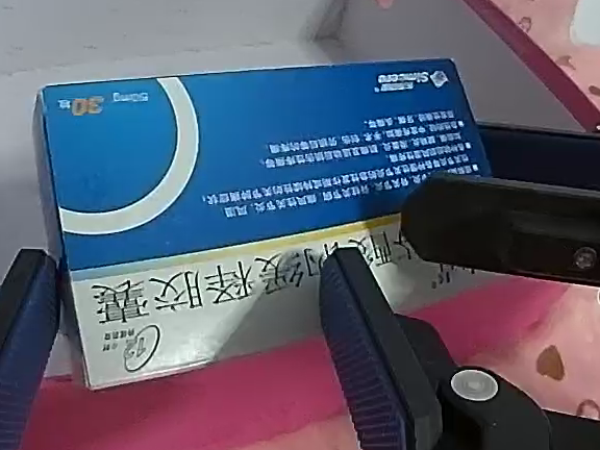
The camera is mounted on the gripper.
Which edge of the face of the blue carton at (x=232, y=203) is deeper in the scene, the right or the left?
the right edge

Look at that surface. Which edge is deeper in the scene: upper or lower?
the upper edge

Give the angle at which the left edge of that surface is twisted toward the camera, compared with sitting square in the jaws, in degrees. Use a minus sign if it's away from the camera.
14

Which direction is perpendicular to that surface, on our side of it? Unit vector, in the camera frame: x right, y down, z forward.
(0.40, -0.30, -0.87)

